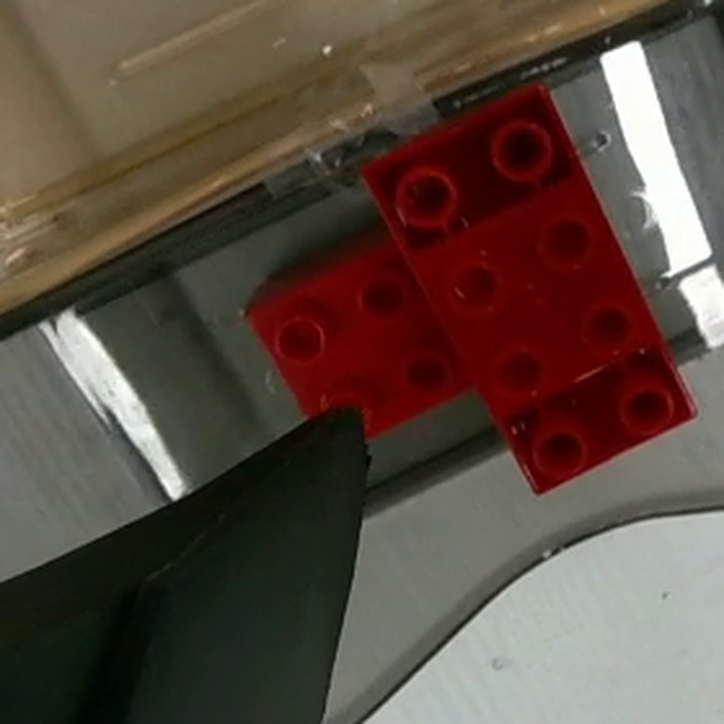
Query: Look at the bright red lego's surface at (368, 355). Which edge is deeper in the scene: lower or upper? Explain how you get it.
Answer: Normal (right, down, forward): [-0.08, 0.32, -0.94]
Result: the lower edge
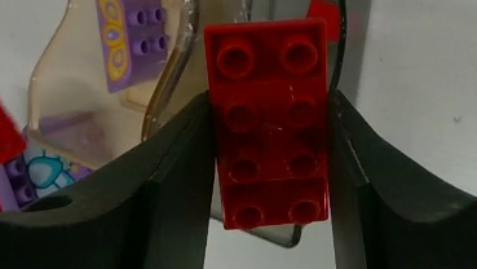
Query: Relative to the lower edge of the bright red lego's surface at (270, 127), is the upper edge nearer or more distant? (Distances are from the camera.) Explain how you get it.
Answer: Normal (right, down, forward): [-0.08, 0.41, -0.91]
Result: nearer
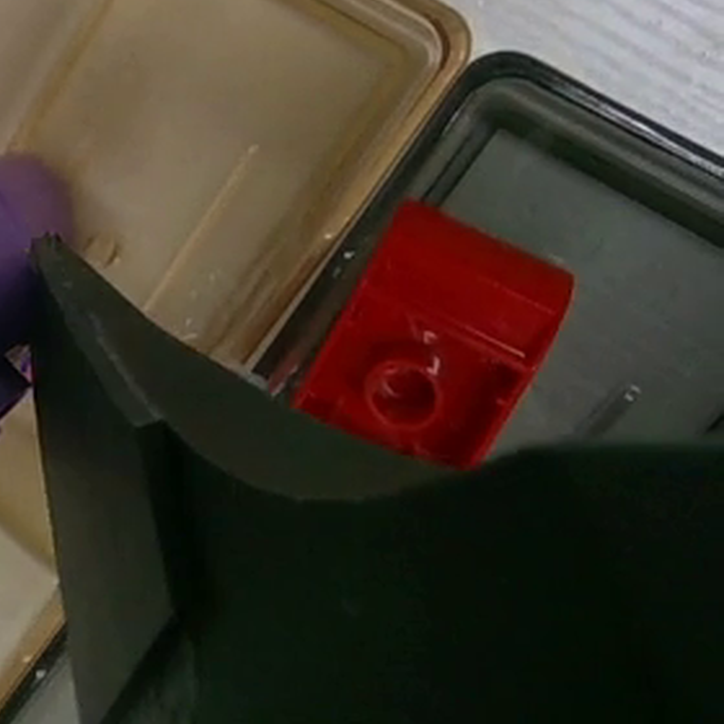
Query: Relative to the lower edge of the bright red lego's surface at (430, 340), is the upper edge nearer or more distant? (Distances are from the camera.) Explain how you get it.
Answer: Normal (right, down, forward): [-0.03, 0.23, -0.97]
Result: nearer
